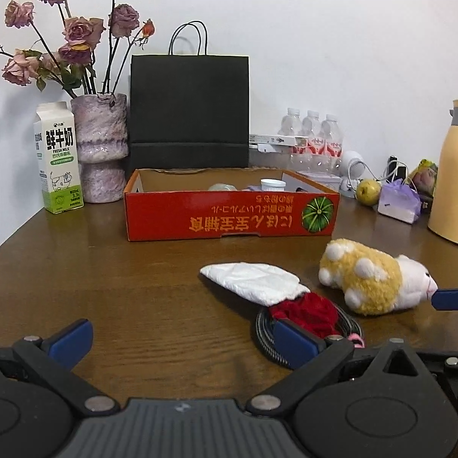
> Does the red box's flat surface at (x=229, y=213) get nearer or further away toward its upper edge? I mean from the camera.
Nearer
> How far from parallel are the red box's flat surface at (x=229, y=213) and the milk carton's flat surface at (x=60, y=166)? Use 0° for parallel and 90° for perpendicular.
37°
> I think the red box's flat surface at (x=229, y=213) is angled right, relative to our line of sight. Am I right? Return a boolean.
True
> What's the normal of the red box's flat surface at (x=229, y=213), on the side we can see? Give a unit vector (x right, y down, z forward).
(0.23, 0.38, -0.89)
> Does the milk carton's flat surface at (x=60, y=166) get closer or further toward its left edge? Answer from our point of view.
Closer
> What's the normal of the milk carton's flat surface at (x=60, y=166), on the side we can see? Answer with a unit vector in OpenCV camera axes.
(0.77, 0.24, -0.59)
